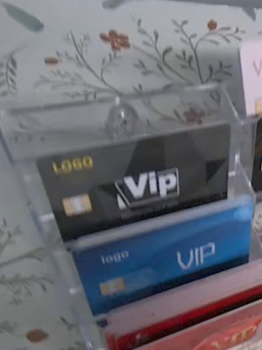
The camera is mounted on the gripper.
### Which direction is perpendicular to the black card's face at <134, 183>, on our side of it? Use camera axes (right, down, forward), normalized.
(0.32, 0.58, -0.75)

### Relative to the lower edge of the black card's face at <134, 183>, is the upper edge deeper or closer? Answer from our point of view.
Closer

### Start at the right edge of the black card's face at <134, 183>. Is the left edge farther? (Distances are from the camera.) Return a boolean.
False

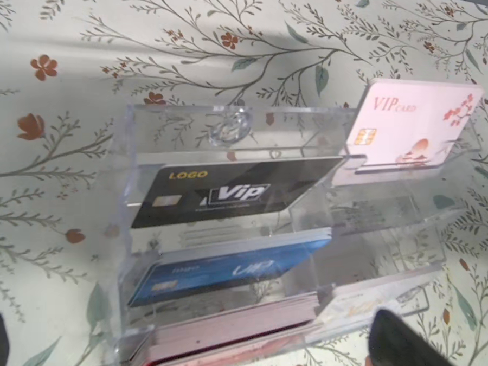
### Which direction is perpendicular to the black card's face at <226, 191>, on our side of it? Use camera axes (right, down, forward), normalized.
(0.31, 0.88, -0.36)

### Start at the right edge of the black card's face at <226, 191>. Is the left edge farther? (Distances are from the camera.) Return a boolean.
False

